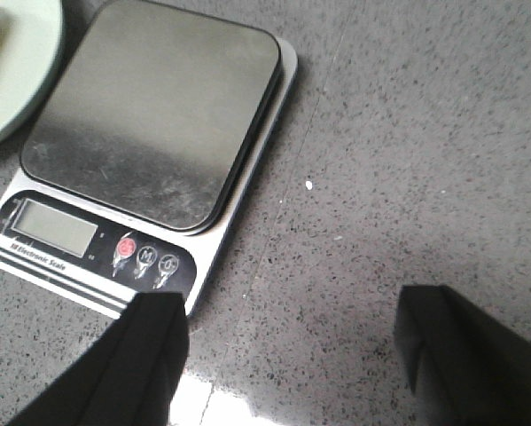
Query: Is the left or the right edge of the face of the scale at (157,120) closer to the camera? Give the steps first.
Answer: Normal (right, down, forward): x=-0.14, y=-0.27, z=-0.95
Result: Right
